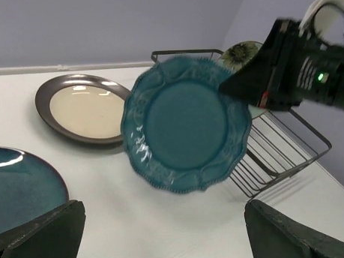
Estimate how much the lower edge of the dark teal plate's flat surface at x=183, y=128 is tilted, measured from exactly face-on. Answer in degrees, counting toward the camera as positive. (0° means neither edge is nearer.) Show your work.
Normal (right, down, forward): (-0.21, -0.05, -0.98)
Result: 3
